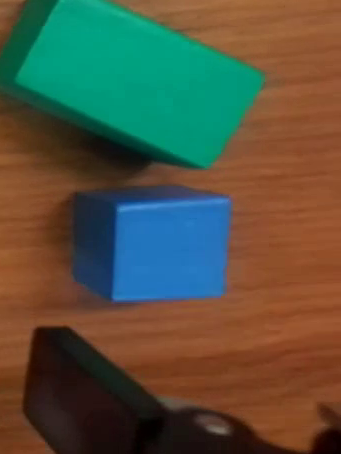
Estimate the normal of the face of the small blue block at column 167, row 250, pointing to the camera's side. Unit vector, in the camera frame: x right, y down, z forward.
(0.43, 0.19, -0.88)
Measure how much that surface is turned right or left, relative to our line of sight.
26 deg right
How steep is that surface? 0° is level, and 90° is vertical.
1 deg
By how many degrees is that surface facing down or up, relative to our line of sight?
14 deg down
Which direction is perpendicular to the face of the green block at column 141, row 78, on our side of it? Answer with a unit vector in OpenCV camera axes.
(0.43, 0.18, -0.89)
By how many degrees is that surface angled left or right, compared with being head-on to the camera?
24 deg right
